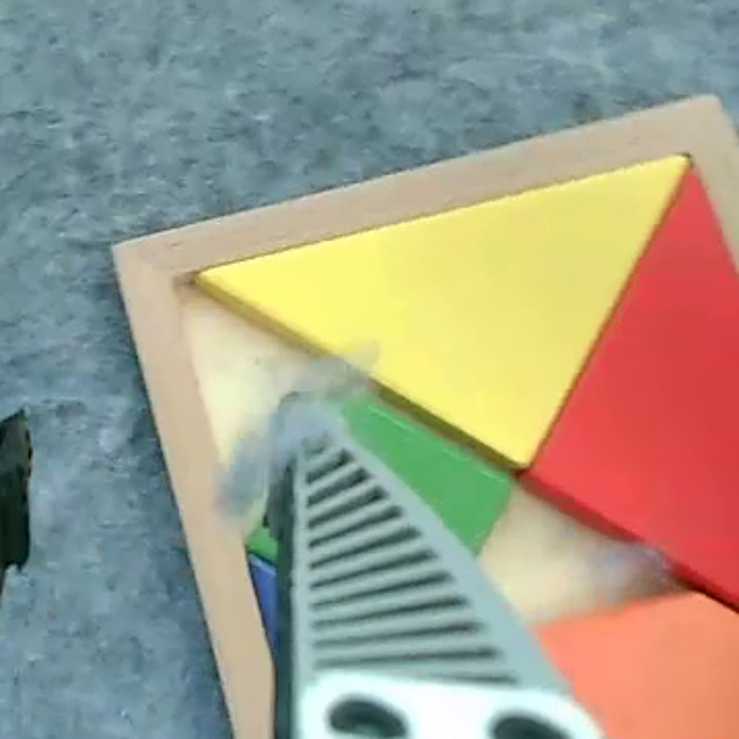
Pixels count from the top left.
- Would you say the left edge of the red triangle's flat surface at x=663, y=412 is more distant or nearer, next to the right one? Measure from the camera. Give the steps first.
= Normal (right, down, forward): (0.22, -0.15, -0.96)
Result: Nearer
